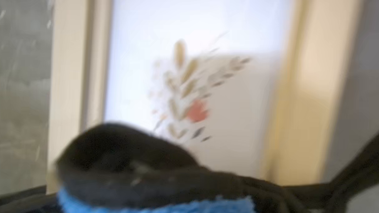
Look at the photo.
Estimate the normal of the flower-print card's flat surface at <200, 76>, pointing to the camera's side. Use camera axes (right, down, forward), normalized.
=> [-0.39, -0.17, -0.90]
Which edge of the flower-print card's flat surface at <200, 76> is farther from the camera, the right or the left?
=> The left edge
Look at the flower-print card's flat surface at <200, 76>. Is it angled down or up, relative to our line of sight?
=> Up
